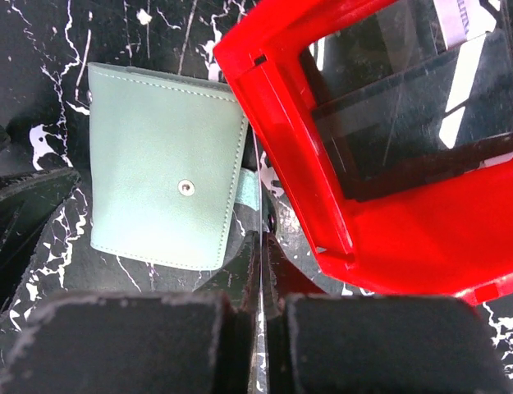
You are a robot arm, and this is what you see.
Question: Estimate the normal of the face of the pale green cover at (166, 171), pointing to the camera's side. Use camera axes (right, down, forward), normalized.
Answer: (-0.06, 0.36, -0.93)

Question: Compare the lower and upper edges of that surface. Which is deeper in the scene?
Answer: The lower edge

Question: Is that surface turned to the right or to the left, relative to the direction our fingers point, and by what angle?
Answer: 2° to the left

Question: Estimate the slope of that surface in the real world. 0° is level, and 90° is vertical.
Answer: 1°

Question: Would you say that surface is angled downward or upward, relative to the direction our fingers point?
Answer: Upward

